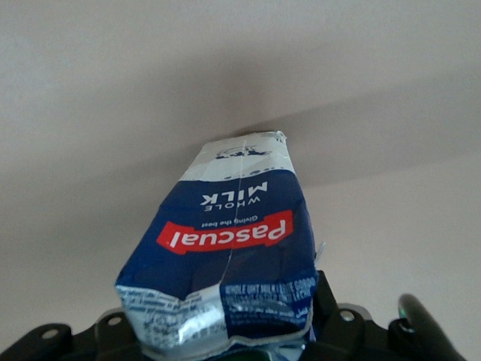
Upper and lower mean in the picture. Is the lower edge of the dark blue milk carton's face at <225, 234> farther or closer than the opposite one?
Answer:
closer
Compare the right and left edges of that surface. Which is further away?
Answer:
the left edge
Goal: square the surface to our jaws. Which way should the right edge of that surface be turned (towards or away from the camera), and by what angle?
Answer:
turn it 6° away from the camera
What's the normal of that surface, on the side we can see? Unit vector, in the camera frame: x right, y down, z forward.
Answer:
[-0.14, -0.92, -0.37]
